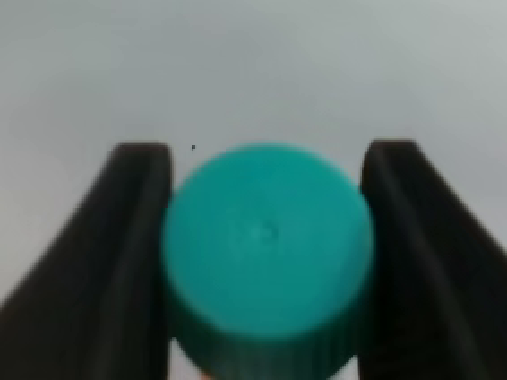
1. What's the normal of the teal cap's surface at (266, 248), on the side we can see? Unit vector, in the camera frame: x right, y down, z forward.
[-0.01, -0.58, -0.81]
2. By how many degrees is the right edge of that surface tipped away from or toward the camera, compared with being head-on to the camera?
0 degrees.
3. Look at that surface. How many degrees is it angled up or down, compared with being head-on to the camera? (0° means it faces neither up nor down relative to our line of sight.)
Up by 33 degrees.
